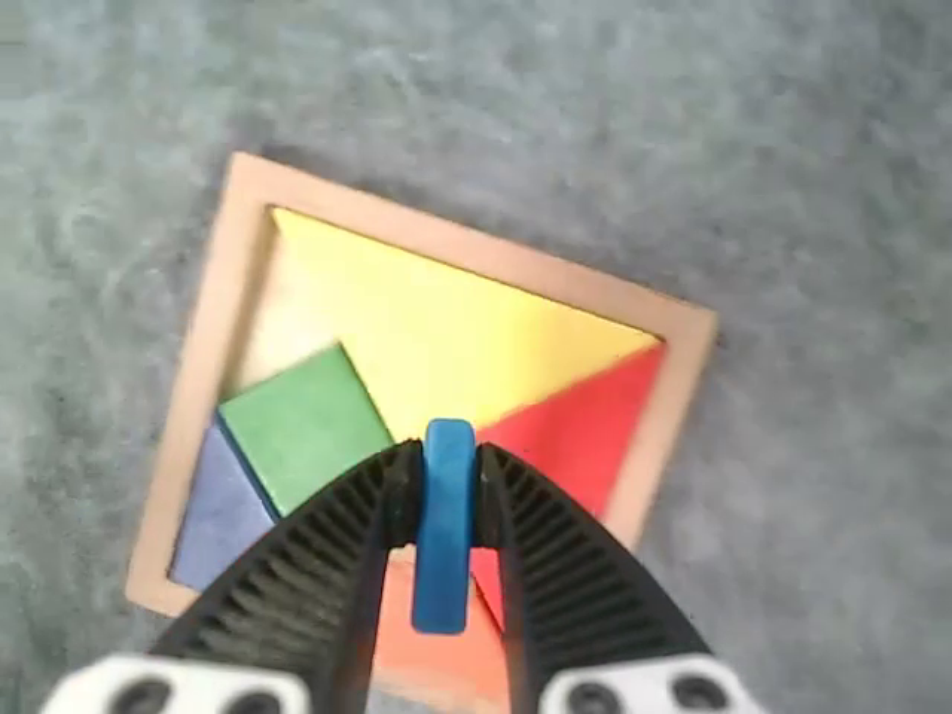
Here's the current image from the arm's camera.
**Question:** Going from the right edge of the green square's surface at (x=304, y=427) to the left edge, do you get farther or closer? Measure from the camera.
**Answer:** farther

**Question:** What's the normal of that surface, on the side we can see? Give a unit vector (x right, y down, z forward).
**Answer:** (-0.10, 0.12, -0.99)

